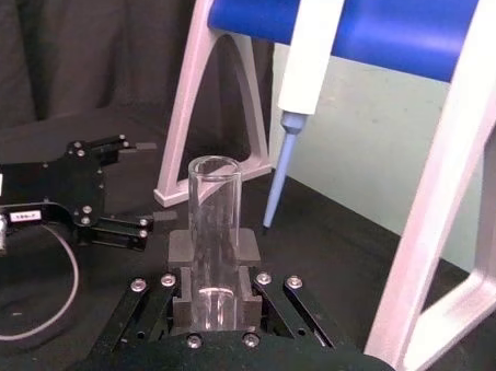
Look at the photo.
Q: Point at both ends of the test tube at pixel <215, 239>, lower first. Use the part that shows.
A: <215, 331> and <215, 155>
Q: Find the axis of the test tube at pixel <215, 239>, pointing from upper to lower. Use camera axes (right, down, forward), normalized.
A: x=-0.03, y=0.93, z=0.36
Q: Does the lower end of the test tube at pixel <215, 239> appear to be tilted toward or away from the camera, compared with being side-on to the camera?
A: Away.
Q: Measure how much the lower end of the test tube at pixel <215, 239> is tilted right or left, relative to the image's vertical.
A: 0°.
